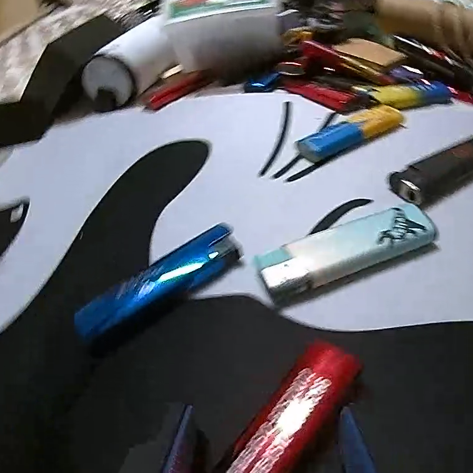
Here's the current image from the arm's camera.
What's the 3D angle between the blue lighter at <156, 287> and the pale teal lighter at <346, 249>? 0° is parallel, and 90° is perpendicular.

14 degrees

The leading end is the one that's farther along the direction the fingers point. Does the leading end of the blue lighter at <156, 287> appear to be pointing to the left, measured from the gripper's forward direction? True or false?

false

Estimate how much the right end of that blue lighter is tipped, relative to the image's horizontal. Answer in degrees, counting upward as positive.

31

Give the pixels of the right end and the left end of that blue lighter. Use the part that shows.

<237, 240> and <78, 336>

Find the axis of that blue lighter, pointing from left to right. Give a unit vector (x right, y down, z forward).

[0.83, -0.47, 0.31]

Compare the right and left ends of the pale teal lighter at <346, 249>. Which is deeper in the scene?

the right end

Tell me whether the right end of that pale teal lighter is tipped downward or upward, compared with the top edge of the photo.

upward

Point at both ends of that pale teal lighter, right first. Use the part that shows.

<431, 216> and <260, 284>

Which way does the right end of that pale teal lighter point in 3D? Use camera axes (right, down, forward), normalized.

[0.93, -0.36, 0.11]

